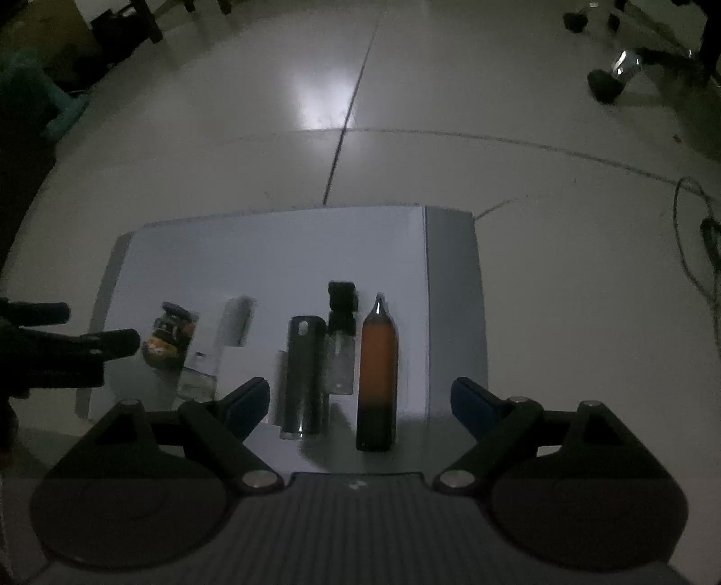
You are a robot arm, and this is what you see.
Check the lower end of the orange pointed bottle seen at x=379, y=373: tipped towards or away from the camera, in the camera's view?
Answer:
Towards
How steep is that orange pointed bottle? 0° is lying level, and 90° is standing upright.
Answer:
2°
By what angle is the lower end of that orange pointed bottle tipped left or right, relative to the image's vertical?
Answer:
Left by 1°
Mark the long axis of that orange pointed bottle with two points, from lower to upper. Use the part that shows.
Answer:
x=377, y=452 and x=381, y=294
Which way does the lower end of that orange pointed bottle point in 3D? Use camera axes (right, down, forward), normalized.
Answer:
[-0.04, 0.91, -0.41]
